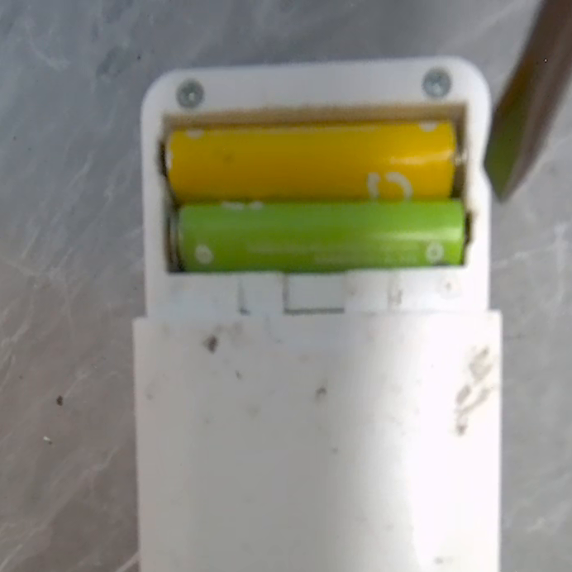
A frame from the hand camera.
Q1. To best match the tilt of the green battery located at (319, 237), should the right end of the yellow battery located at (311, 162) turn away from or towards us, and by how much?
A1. Turn it 1 degree away from us

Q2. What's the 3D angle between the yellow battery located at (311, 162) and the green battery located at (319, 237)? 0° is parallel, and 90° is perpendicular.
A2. 2 degrees

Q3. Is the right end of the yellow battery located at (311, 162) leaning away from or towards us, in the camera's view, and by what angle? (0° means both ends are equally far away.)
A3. 6 degrees towards us

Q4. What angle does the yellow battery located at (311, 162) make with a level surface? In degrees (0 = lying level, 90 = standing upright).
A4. 20 degrees

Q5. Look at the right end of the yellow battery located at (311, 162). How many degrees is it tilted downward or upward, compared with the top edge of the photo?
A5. 0 degrees

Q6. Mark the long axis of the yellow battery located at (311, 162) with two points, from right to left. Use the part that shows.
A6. (456, 161) and (165, 163)

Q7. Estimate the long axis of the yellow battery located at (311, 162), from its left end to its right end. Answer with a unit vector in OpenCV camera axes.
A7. (0.99, 0.00, -0.14)

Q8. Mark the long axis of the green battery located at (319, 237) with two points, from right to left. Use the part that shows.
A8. (465, 234) and (173, 240)

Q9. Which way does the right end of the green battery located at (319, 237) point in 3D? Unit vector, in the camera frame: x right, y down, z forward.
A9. (0.99, -0.02, -0.13)

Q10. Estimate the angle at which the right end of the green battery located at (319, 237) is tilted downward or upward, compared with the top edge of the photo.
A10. 1 degree upward

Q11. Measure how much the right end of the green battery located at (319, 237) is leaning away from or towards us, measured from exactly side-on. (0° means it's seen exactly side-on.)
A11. 4 degrees towards us

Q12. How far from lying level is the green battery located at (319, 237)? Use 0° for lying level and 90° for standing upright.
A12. 20 degrees

